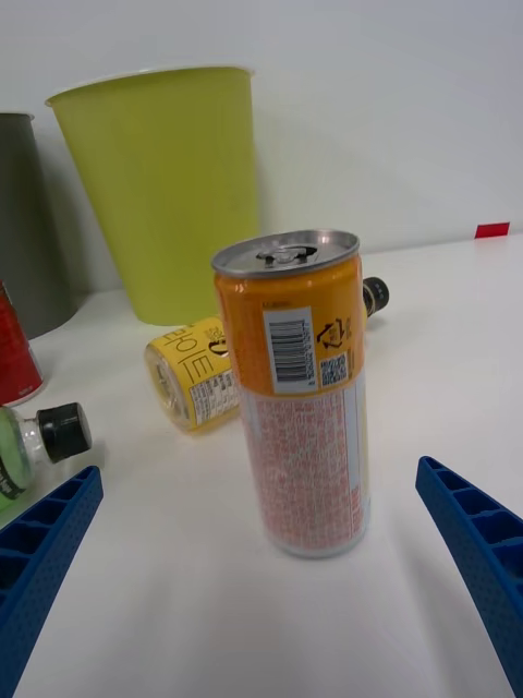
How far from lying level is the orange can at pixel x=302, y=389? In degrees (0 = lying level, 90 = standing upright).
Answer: 89°.
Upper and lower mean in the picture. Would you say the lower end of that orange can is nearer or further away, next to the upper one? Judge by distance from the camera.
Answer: Further away.
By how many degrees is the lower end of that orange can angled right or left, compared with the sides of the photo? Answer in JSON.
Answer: {"direction": "right", "degrees": 5}
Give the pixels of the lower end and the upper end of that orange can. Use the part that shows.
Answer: x=317, y=556 and x=287, y=233
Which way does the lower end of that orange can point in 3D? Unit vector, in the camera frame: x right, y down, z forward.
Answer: (0.12, 0.88, 0.45)
